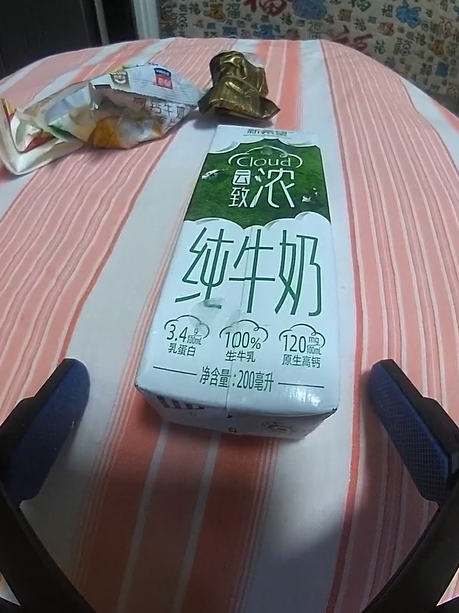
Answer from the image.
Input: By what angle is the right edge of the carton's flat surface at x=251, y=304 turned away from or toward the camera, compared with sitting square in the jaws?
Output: toward the camera by 2 degrees
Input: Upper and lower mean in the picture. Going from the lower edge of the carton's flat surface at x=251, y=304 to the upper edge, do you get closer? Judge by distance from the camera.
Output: no
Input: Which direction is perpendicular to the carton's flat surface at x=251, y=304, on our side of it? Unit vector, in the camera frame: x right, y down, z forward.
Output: (-0.02, -0.44, -0.90)
